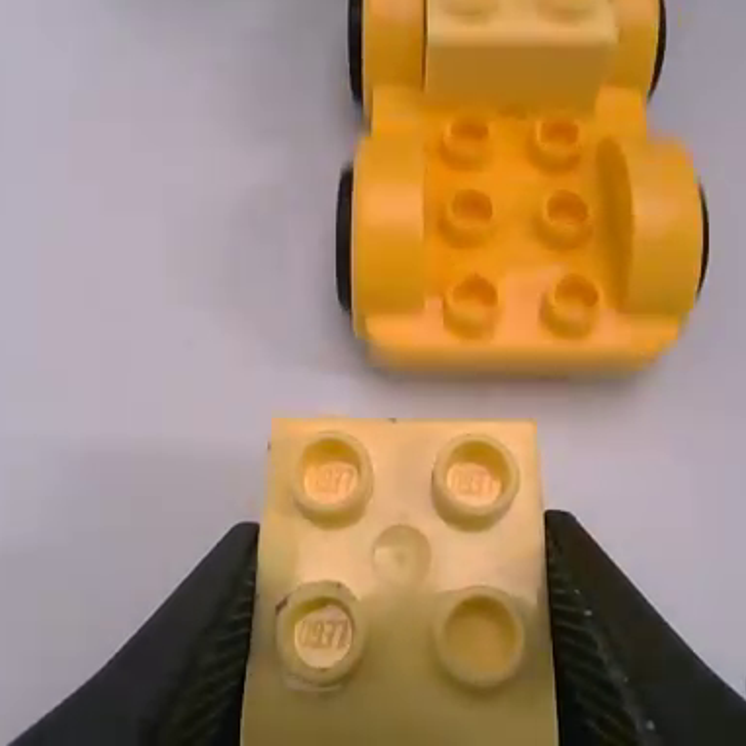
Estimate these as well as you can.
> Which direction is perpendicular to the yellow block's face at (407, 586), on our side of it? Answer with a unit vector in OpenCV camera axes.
(-0.02, -0.33, -0.94)
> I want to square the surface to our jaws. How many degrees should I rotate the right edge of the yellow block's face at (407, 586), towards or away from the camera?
turn it 1 degree towards the camera
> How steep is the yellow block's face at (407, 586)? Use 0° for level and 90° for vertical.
1 degree
